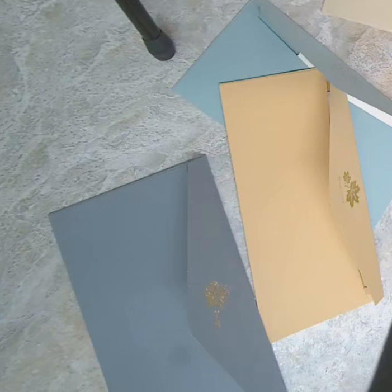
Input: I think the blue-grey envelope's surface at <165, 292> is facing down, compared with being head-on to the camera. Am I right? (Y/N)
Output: Y
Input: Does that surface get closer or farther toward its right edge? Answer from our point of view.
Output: closer
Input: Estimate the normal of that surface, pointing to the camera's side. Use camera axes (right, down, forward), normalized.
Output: (-0.16, 0.14, -0.98)
